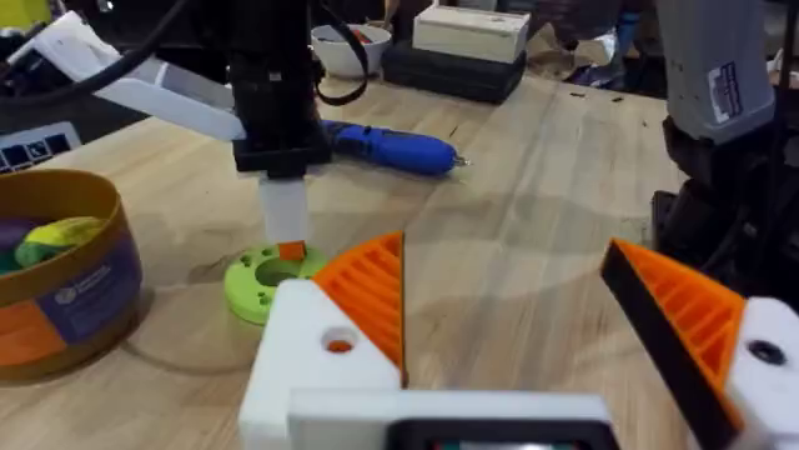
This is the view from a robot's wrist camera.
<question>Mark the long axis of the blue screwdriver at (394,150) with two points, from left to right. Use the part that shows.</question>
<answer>(320,134) and (468,165)</answer>
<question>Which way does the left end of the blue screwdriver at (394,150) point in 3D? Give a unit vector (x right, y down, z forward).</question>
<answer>x=-0.93, y=-0.24, z=0.29</answer>
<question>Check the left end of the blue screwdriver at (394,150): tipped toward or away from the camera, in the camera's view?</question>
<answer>Away from the camera.</answer>
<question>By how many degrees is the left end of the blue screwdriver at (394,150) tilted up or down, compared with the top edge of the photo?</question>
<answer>Up by 12 degrees.</answer>
